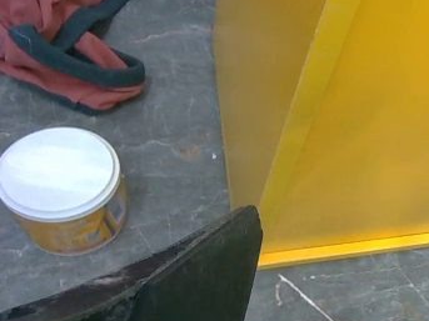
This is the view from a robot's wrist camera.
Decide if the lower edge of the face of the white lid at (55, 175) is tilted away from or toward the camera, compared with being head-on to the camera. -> Toward
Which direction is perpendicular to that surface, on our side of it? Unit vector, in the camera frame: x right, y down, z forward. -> [0.04, -0.46, -0.89]
